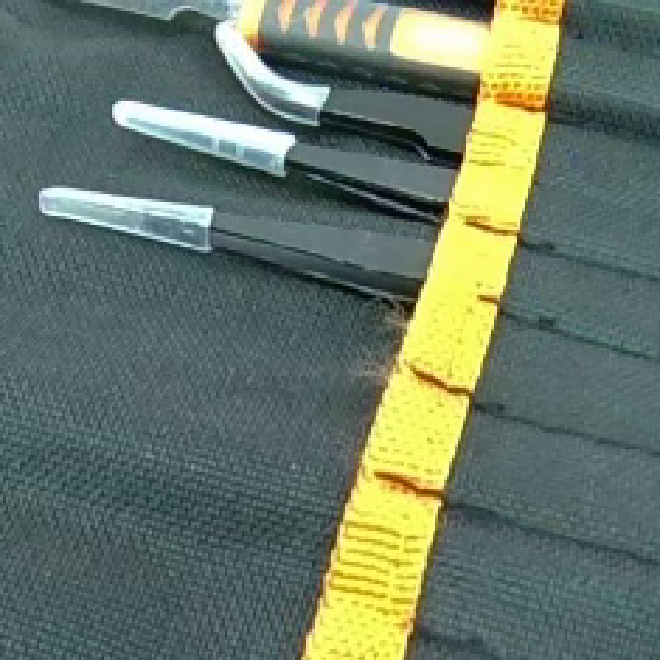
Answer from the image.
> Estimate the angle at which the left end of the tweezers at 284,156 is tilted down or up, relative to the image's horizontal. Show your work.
Ends: left 113,111; right 449,200
Result: Up by 15 deg
